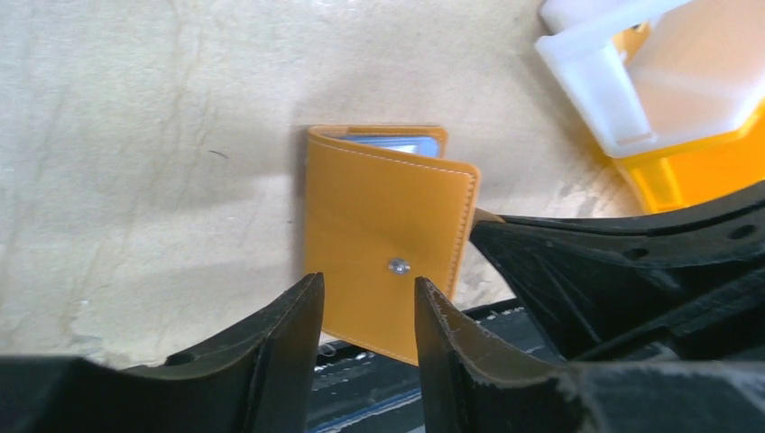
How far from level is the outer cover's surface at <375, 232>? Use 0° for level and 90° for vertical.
51 deg
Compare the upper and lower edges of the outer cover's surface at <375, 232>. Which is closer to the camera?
The upper edge
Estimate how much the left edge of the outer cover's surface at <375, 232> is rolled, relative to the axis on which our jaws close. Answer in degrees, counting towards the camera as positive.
-20
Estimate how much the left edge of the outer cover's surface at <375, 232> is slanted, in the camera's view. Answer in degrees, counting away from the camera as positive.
22
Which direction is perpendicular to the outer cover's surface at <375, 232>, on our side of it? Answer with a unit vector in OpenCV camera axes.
(-0.34, 0.30, -0.89)
